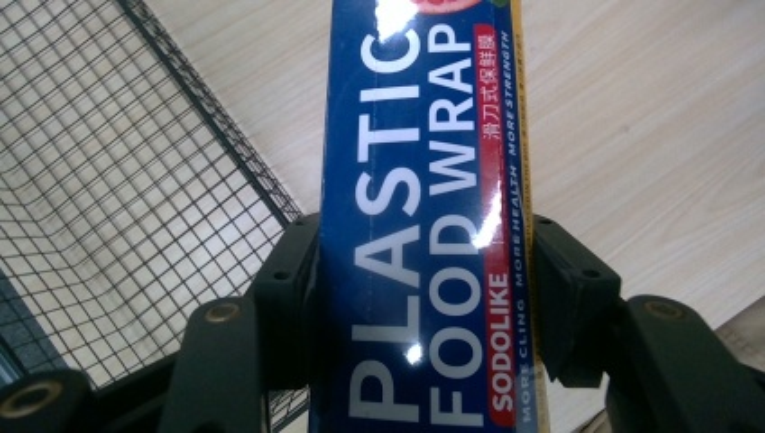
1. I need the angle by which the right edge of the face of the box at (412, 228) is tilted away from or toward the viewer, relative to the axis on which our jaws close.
8 degrees toward
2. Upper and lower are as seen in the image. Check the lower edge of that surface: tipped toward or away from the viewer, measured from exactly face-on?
toward
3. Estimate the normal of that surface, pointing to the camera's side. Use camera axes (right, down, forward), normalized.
[-0.15, -0.24, -0.96]
